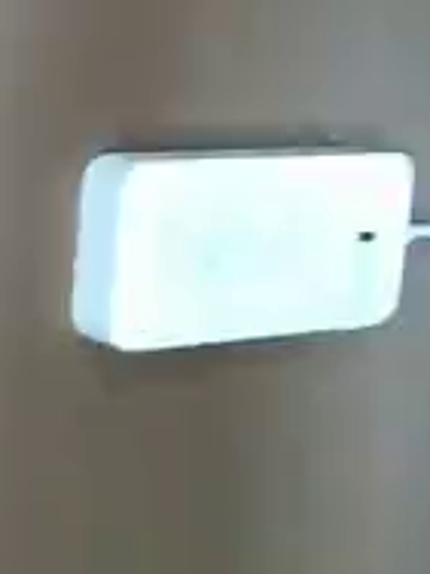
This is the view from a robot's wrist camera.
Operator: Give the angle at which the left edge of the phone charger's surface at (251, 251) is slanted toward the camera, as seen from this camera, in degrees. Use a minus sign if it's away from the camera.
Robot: 49
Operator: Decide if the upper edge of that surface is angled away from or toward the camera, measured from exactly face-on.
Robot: toward the camera
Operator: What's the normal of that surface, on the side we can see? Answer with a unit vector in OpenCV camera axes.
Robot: (0.72, 0.20, -0.66)
